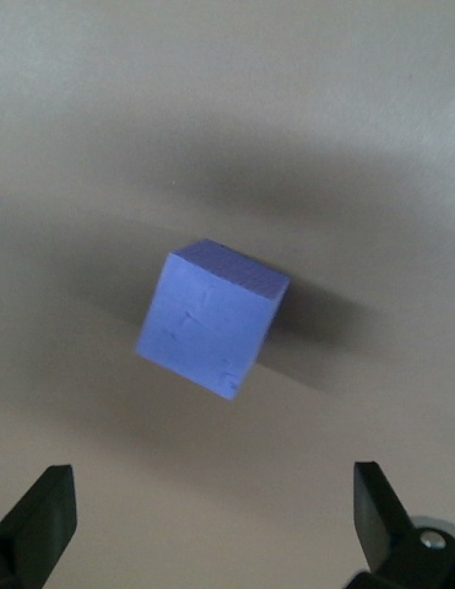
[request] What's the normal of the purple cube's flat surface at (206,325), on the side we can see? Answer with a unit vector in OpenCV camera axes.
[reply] x=-0.26, y=0.23, z=-0.94
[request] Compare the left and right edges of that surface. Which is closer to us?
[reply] right
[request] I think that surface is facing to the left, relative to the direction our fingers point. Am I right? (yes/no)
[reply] yes
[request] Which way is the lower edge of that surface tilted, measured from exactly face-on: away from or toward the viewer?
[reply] away
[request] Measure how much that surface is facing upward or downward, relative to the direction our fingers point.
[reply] down by 7°
